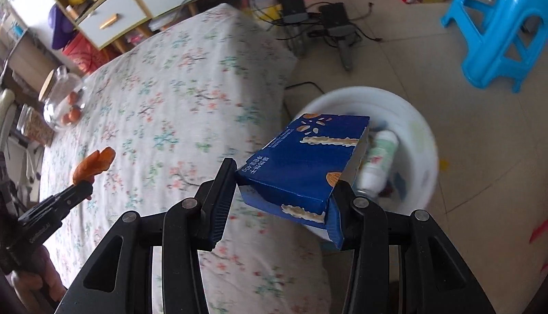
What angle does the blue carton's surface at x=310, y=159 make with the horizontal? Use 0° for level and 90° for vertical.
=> 41°
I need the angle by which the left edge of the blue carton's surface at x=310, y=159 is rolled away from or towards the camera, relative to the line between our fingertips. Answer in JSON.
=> {"direction": "away", "degrees": 7}
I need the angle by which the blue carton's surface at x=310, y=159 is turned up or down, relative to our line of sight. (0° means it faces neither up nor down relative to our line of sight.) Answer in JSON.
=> {"direction": "up", "degrees": 55}
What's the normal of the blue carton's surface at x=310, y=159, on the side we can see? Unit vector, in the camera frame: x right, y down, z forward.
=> [-0.12, -0.83, -0.55]
